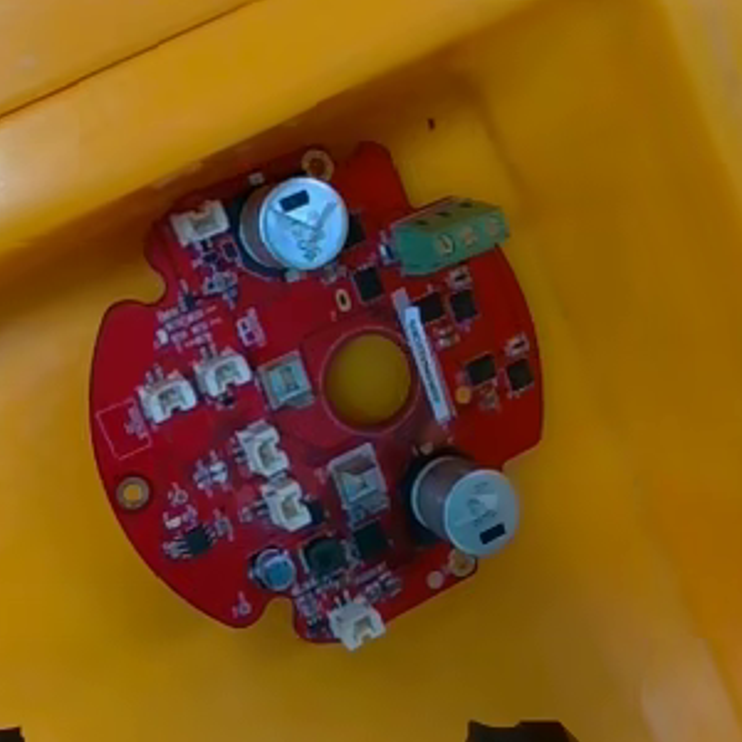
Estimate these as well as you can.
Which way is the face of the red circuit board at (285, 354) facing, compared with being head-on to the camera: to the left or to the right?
right
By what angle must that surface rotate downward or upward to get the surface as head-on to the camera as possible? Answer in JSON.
{"turn": "up", "degrees": 6}
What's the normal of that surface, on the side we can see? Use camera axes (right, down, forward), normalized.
x=0.42, y=0.11, z=-0.90
